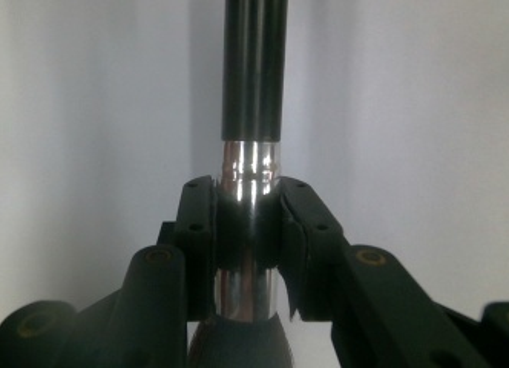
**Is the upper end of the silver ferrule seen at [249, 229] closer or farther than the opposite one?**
Closer.

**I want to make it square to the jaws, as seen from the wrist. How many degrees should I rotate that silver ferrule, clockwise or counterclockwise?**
Turn it CCW by 2°.

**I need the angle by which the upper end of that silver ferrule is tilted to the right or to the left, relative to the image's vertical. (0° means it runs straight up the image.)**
Right by 3°.

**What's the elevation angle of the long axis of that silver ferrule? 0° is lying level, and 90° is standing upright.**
7°.

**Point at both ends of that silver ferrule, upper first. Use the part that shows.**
[254, 142] and [243, 321]

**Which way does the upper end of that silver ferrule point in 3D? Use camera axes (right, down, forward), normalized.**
x=0.06, y=-0.98, z=-0.18

